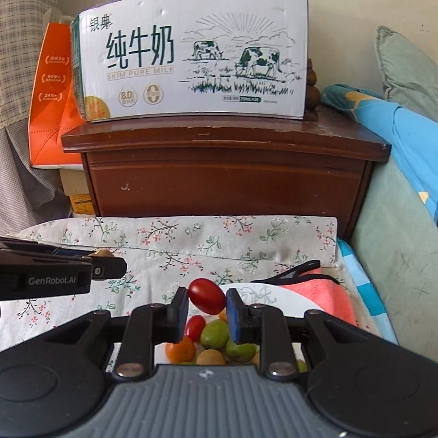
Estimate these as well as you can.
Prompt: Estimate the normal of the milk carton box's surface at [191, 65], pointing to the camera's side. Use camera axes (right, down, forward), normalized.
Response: x=-0.03, y=0.51, z=-0.86

